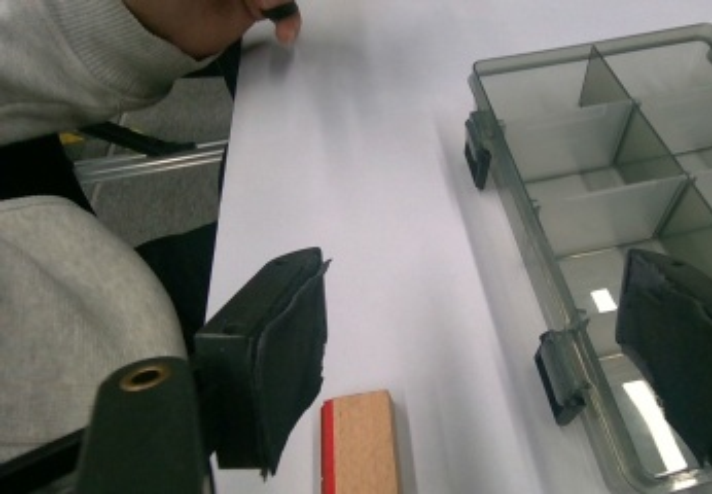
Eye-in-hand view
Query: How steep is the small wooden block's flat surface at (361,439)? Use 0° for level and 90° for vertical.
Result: 1°
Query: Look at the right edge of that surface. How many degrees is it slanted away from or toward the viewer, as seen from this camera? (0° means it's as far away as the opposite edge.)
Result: 12° toward
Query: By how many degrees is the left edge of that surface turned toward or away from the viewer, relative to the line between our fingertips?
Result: 4° away
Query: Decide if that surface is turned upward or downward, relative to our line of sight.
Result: up
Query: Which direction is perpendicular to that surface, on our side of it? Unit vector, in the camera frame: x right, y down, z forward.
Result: (-0.20, -0.56, -0.81)
